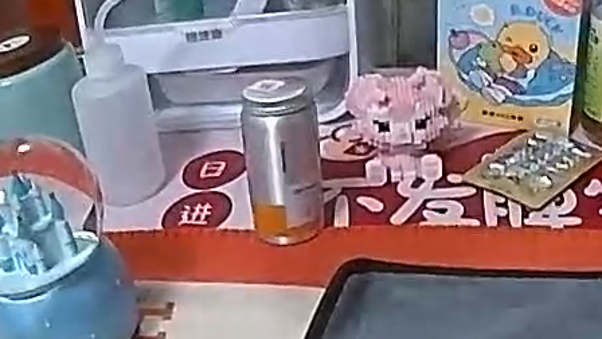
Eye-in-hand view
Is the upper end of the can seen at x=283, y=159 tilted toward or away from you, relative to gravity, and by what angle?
Away from me by 7°.

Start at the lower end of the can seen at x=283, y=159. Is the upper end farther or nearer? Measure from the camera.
Nearer.

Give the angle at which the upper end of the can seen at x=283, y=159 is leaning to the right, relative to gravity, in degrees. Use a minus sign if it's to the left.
1

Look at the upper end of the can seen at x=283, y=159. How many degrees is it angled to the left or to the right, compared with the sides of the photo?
To the left by 6°.

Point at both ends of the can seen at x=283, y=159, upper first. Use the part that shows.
x=275, y=76 and x=293, y=243

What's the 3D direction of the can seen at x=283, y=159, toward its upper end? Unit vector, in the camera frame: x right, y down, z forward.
x=-0.10, y=-0.92, z=-0.38

